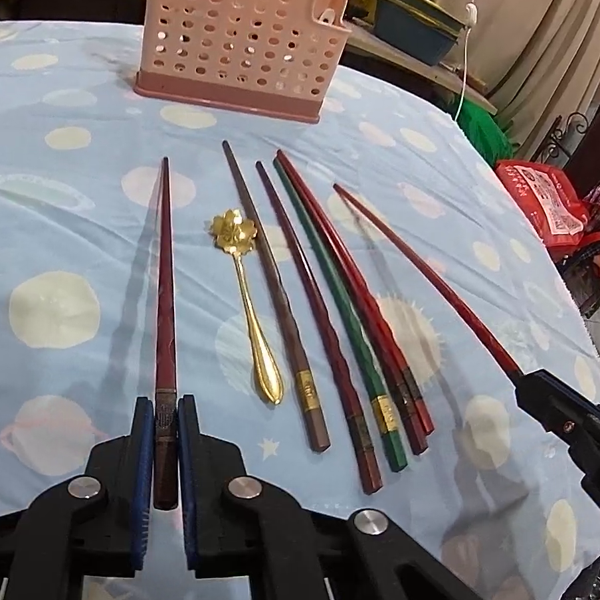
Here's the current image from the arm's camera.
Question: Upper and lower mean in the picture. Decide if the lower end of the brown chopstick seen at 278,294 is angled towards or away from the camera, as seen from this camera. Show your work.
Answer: Ends: lower 321,452; upper 223,140
Axis, upper to lower (right, down, forward): [0.28, 0.80, -0.53]
Result: Towards

